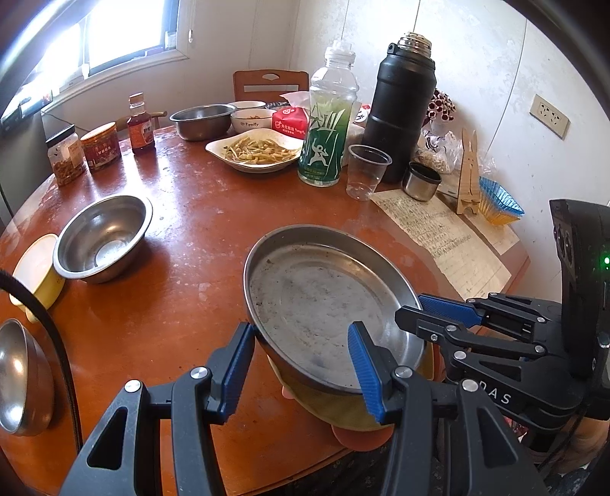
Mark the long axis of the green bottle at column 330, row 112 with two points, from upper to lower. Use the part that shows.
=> column 344, row 41 and column 316, row 186
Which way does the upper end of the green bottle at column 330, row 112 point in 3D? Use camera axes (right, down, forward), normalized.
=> [0.14, -0.74, -0.65]
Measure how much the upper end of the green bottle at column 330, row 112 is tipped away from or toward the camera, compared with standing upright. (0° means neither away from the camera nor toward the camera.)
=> 5 degrees away
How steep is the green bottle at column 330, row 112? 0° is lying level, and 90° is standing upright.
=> 85 degrees
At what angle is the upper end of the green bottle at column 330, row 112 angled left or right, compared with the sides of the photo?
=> 11 degrees right
